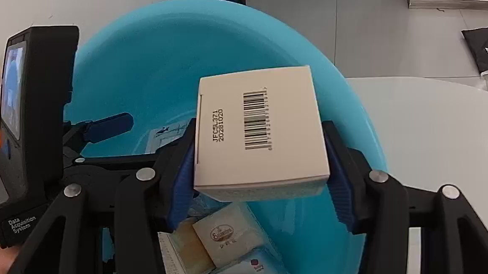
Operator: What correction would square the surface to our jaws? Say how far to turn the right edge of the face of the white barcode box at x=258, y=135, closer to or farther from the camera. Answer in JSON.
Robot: {"turn": "farther", "degrees": 8}
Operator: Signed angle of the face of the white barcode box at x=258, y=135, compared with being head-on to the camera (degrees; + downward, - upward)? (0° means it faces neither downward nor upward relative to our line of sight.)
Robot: -21
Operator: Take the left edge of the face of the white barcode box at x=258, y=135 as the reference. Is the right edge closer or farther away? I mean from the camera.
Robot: closer
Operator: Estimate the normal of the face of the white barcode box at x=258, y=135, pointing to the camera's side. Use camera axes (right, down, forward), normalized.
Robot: x=-0.18, y=-0.35, z=-0.92
